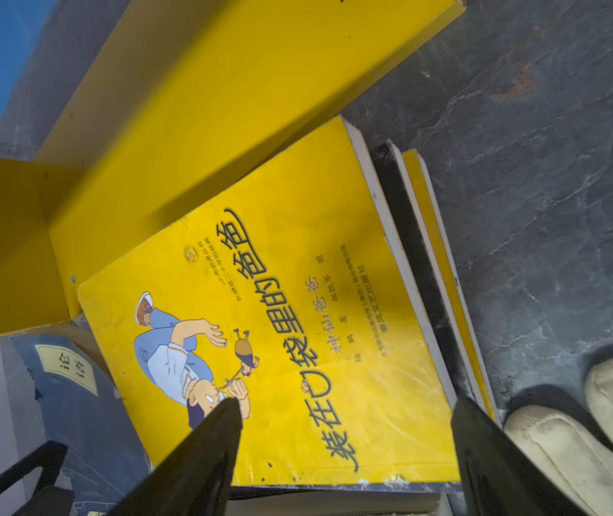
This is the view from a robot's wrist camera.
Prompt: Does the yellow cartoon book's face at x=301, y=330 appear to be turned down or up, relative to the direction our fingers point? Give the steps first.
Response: Normal (right, down, forward): [-0.49, 0.17, -0.86]
Fingers: [0.10, -0.47, 0.88]
Result: up

